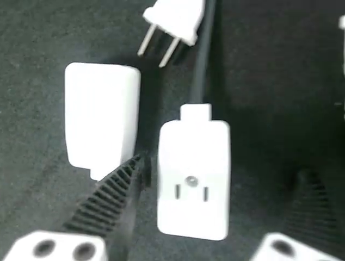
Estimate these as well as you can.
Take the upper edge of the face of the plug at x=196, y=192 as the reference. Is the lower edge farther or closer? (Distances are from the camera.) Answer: Farther.
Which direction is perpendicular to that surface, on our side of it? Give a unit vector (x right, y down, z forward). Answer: x=-0.18, y=0.12, z=-0.98
